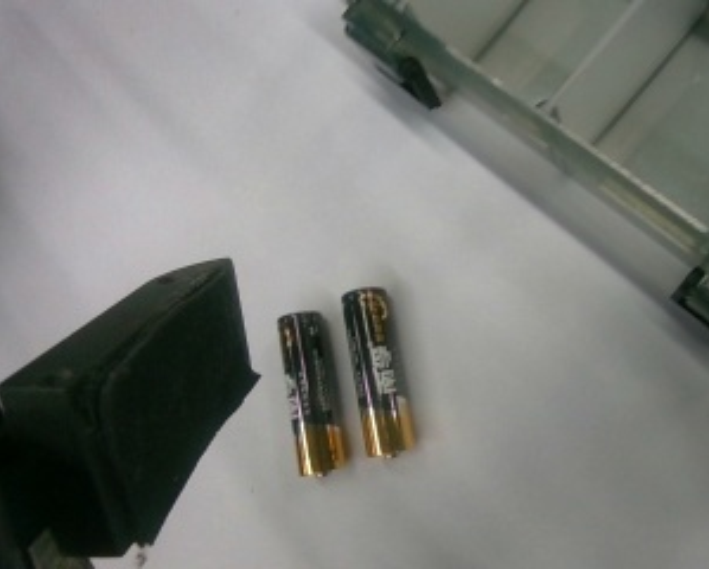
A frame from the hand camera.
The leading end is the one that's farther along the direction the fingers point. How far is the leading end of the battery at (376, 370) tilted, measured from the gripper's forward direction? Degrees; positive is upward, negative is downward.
60
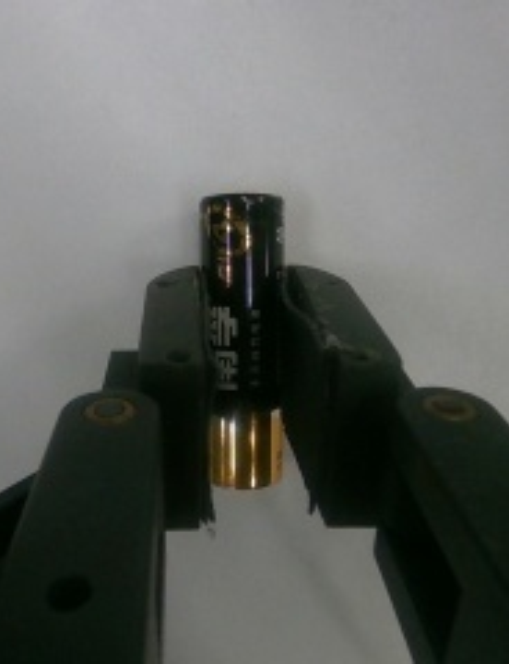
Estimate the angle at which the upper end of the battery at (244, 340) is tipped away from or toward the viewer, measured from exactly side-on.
7 degrees toward the viewer
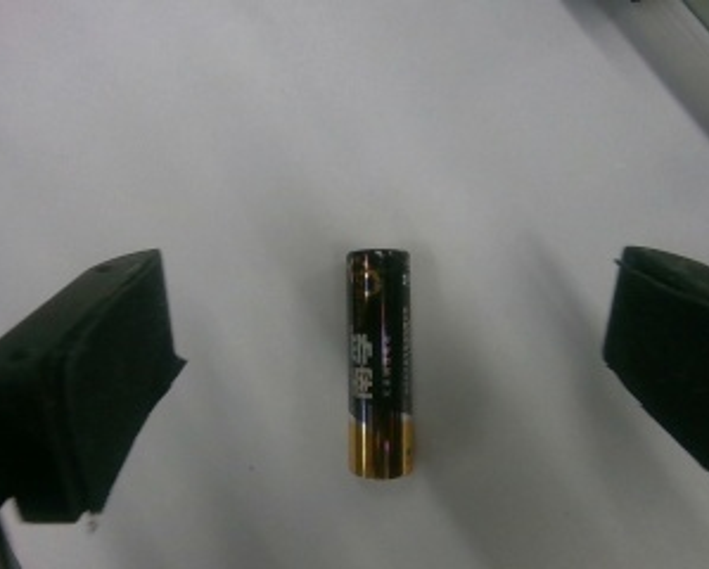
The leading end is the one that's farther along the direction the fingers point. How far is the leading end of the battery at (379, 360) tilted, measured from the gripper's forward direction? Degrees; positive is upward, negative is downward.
70
